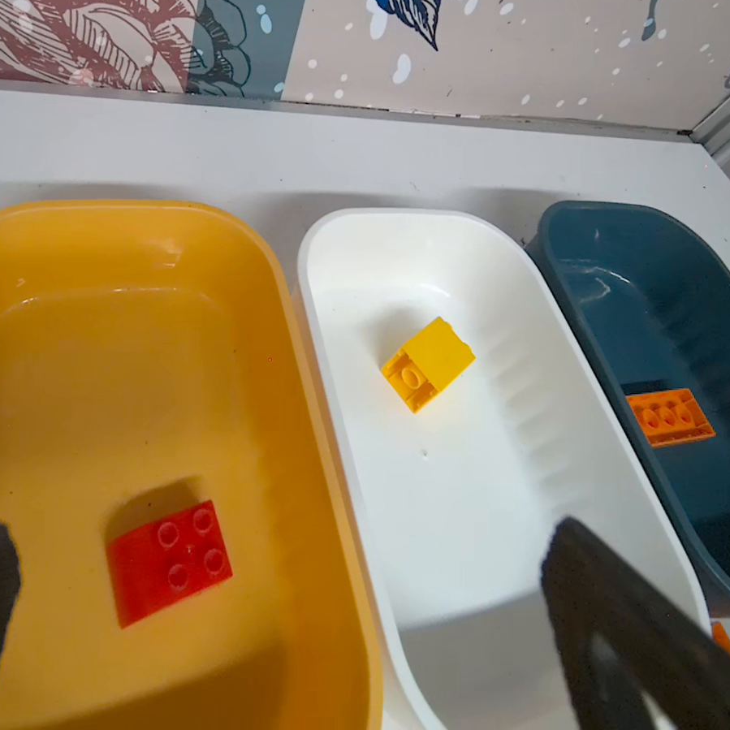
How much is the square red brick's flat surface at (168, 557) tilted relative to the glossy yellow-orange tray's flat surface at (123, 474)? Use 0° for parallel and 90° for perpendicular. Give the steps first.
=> Normal (right, down, forward): x=0.32, y=-0.31, z=-0.90
Other normal: x=0.40, y=-0.40, z=-0.83
Result: 8°.
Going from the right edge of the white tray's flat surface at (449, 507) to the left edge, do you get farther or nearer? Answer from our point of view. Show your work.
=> Normal (right, down, forward): x=0.41, y=-0.40, z=-0.82
Result: Nearer.
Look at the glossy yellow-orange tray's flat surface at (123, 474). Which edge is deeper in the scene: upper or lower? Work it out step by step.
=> Normal (right, down, forward): x=0.40, y=-0.40, z=-0.83
Result: The upper edge.
